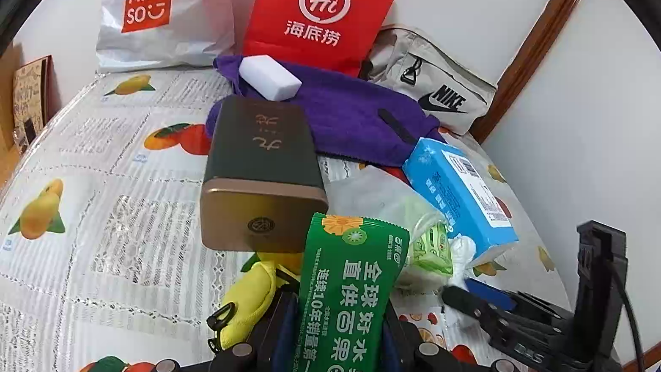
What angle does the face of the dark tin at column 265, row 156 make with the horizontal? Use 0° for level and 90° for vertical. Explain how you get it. Normal (right, down, forward): [0.35, -0.68, -0.64]
Up: [0.35, -0.69, -0.63]
Result: 1 degree
